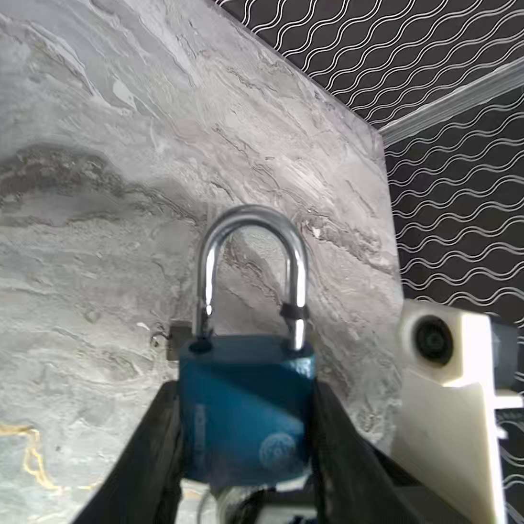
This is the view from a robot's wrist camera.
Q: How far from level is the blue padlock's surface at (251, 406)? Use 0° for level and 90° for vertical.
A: 42°
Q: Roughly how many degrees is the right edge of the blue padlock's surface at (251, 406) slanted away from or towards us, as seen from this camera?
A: away by 2°
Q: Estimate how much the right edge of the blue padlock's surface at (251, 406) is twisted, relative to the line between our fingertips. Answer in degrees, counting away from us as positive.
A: 1
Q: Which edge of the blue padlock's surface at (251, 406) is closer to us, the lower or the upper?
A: upper
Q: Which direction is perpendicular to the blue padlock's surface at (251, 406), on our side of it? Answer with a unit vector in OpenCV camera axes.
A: [0.06, 0.09, -0.99]
